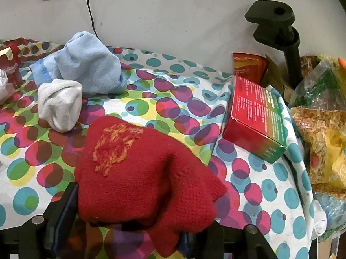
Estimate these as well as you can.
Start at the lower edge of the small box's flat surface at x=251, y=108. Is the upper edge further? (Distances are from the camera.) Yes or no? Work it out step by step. Normal (right, down, forward): [0.16, -0.67, -0.73]
Result: yes
